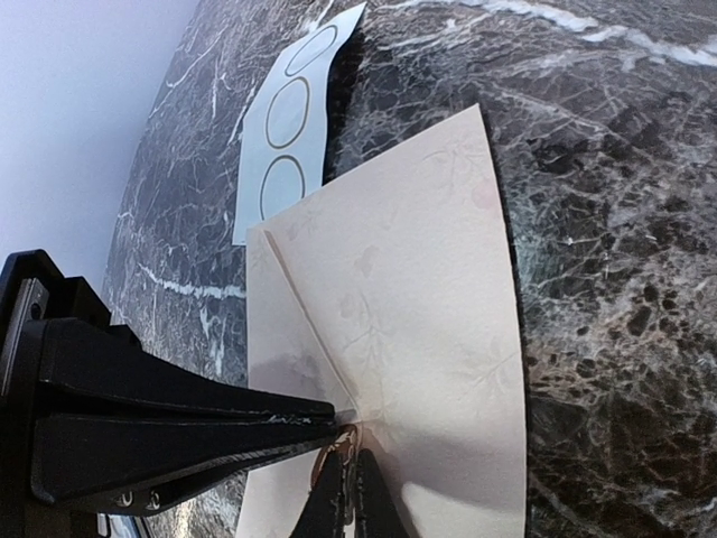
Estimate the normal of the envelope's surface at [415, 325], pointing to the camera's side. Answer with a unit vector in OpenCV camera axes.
(-0.70, -0.17, -0.69)
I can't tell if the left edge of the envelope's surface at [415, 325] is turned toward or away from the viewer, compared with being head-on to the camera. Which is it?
Away
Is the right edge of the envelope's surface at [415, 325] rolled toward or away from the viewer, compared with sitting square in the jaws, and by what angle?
45 degrees toward
